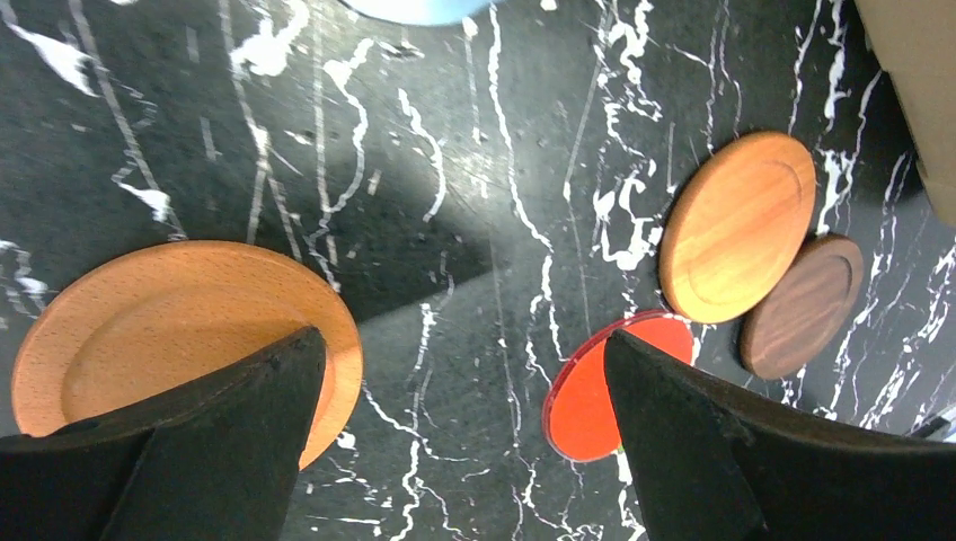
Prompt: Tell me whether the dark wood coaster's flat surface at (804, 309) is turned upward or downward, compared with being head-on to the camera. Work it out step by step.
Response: Normal (right, down, forward): x=0.43, y=0.40, z=-0.81
Result: down

